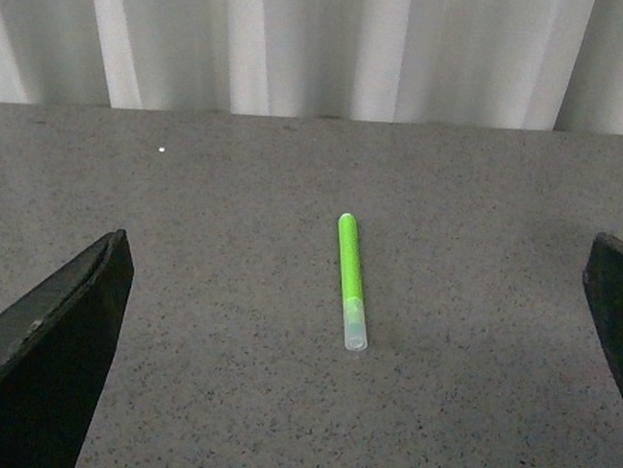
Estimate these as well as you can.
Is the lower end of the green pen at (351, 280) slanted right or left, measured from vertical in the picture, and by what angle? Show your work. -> Ends: lower (355, 350); upper (347, 213)
Result: 3° right.
